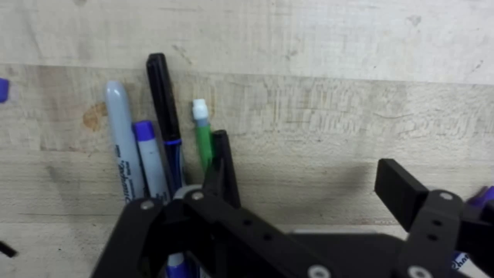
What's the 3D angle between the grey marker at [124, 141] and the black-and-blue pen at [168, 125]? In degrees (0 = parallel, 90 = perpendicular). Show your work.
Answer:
Ends: upper [114, 80]; lower [135, 201]
Axis, lower to upper (right, down, forward): x=-0.07, y=-0.97, z=-0.22
Other ends: upper [153, 53]; lower [182, 193]
Other axis, lower to upper: x=-0.11, y=-0.95, z=-0.30
Result: 5°
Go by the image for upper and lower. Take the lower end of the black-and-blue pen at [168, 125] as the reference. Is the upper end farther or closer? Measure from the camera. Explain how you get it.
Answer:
Ends: upper [153, 53]; lower [182, 193]
Axis, lower to upper (right, down, forward): x=-0.11, y=-0.95, z=-0.30
Result: Closer
